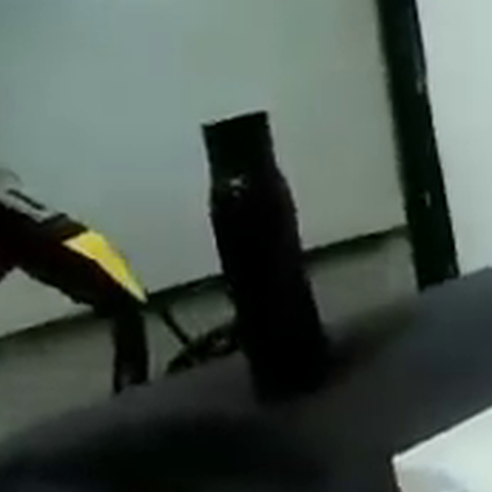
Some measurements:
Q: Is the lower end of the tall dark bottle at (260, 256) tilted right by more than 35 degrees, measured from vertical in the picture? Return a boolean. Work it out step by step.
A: Ends: lower (297, 392); upper (232, 117)
Result: false
